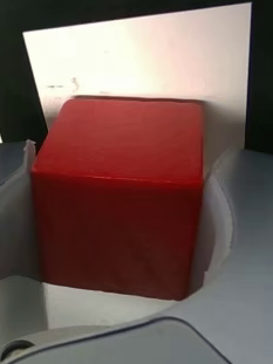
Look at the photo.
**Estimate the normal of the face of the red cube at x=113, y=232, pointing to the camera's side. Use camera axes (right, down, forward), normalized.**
(-0.07, 0.52, -0.85)

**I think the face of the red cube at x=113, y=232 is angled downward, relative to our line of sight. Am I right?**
yes

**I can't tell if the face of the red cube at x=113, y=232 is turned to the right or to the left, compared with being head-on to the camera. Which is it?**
to the left

